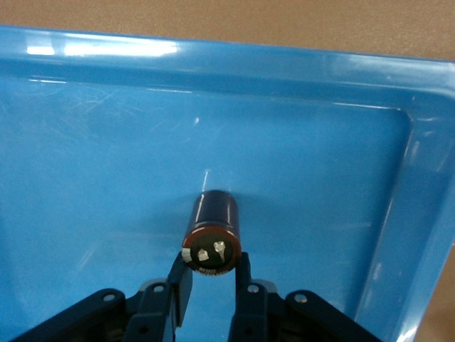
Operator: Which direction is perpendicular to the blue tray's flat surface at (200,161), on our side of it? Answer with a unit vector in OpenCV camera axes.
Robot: [0.01, 0.33, -0.94]
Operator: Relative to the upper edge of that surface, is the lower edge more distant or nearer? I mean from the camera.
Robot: More distant.
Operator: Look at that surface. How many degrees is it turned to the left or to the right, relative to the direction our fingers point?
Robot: Right by 1 deg.
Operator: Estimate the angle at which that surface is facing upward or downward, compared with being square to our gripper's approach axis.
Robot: Down by 15 deg.
